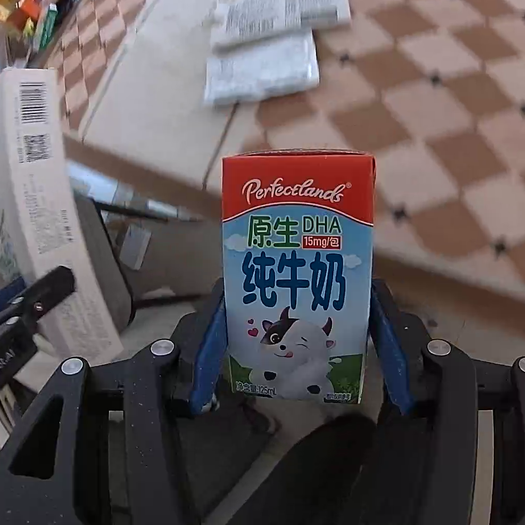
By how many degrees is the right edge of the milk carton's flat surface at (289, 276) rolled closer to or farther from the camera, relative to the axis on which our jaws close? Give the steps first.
Normal (right, down, forward): [-0.22, 0.21, -0.95]
Line between the fingertips: [0.99, 0.01, -0.12]
Result: closer by 6 deg
